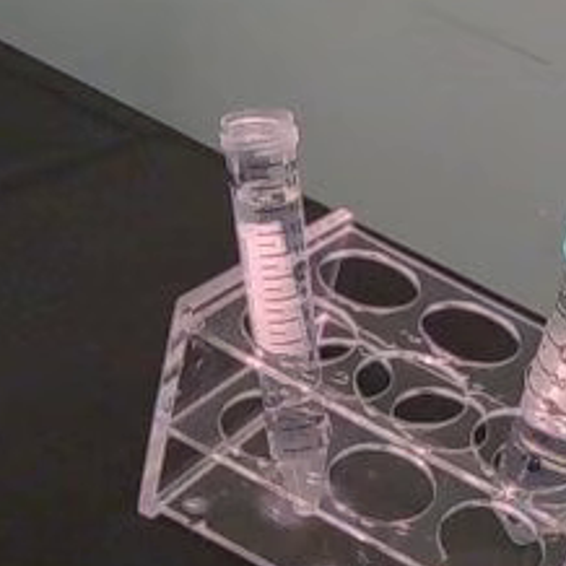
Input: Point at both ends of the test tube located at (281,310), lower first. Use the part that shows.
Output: (308,513) and (255,109)
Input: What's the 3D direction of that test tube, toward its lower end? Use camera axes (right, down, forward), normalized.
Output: [0.12, 0.94, 0.33]
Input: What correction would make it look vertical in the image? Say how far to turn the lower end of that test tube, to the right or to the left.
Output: turn it 8° to the left
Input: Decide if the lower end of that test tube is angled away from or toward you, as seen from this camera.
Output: away from me
